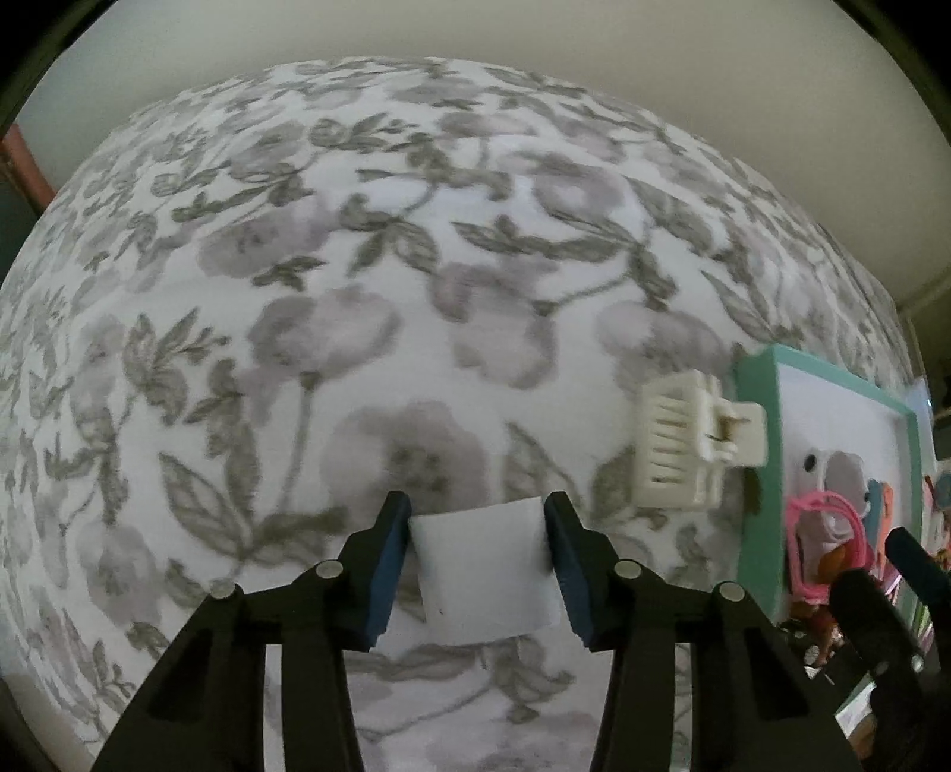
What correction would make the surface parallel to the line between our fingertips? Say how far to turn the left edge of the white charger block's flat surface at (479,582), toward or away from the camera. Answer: Turn it 8° toward the camera
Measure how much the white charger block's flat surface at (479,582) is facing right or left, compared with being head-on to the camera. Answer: 7° left
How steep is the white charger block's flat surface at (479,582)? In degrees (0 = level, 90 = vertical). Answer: 16°
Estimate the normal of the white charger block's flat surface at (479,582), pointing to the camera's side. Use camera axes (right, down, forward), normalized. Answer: (-0.12, -0.15, -0.98)
